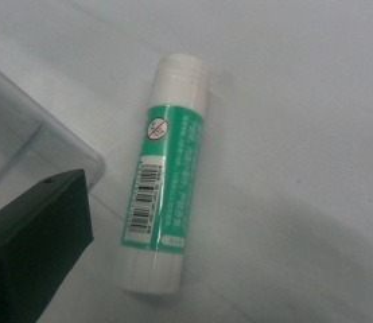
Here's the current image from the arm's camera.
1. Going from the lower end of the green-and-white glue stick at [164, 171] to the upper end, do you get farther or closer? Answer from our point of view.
Farther.
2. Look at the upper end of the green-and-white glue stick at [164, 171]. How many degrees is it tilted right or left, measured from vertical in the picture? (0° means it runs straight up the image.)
9 degrees right.
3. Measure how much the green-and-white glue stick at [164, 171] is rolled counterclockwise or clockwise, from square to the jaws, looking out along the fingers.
8 degrees clockwise.
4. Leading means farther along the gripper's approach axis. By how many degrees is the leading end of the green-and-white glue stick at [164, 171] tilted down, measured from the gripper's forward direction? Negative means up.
-55
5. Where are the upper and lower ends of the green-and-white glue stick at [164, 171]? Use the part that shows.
[184, 54] and [144, 293]
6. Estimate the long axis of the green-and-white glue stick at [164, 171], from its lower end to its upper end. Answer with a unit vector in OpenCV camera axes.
(0.14, -0.95, 0.28)
